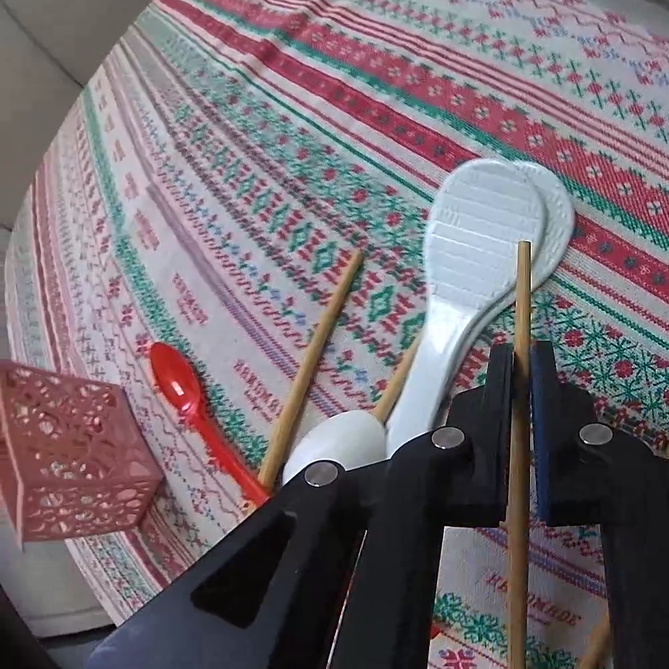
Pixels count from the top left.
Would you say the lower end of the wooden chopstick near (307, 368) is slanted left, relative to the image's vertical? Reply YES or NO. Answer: YES
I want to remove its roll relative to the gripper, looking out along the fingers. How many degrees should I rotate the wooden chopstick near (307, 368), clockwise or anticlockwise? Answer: turn it 26° anticlockwise
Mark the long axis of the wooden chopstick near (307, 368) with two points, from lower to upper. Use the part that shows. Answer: (264, 488) and (361, 251)
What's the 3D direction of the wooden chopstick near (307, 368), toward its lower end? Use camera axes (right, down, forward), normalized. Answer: (-0.43, 0.90, 0.06)
